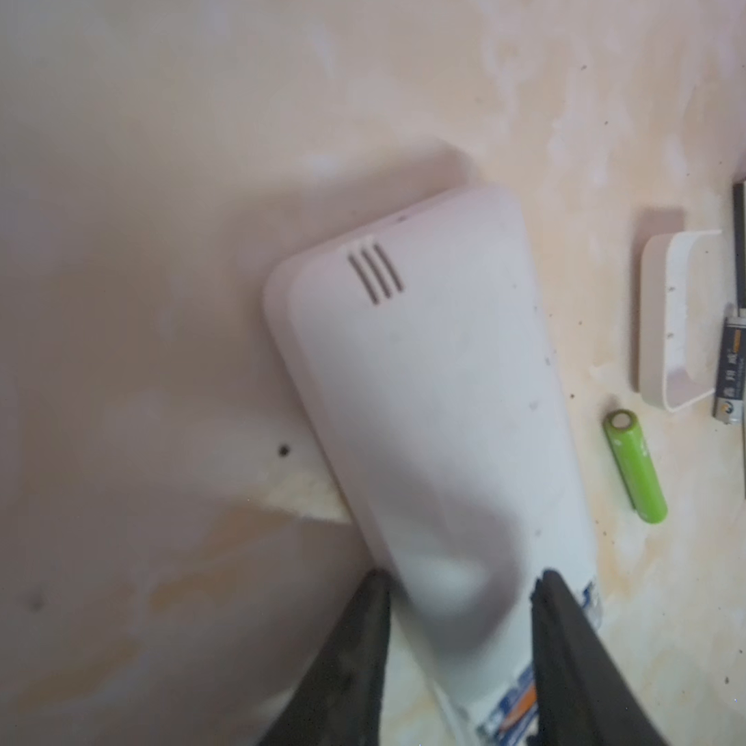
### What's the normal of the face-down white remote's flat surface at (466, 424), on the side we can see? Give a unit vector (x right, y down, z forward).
(0.41, 0.18, -0.89)

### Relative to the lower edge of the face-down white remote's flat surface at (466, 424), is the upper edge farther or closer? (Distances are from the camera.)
closer

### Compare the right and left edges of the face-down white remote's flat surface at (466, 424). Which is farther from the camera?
right

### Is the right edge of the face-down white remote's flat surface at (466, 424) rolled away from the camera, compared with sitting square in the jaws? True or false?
true

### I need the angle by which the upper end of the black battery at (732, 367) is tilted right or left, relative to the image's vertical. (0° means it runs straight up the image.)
6 degrees right

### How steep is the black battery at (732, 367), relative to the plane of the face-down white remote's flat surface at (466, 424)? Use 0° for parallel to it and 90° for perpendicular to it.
2 degrees

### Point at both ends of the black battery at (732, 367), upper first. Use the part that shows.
(739, 310) and (726, 424)

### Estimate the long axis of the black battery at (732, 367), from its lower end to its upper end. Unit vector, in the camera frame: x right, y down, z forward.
(0.07, -0.99, -0.14)

